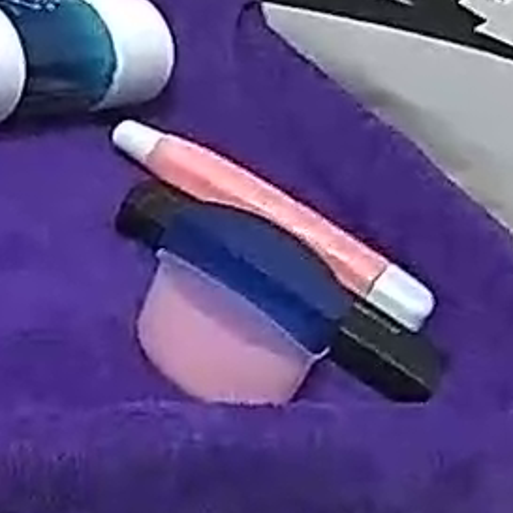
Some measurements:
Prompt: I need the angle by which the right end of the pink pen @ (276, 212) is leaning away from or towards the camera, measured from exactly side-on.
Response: Towards by 12 deg.

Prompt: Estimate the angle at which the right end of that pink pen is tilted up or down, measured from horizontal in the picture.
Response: Down by 31 deg.

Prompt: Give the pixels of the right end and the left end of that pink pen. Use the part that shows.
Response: (432, 312) and (114, 124)

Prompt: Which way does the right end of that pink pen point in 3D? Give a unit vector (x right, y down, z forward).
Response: [0.84, 0.50, -0.20]

